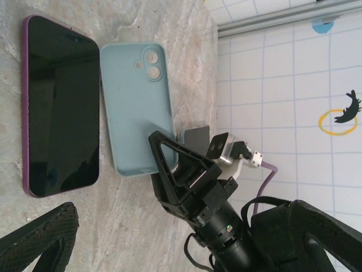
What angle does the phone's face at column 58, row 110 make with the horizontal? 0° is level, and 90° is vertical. 3 degrees
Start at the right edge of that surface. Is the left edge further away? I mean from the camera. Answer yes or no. no
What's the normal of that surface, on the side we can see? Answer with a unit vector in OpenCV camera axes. (0.88, 0.02, -0.47)
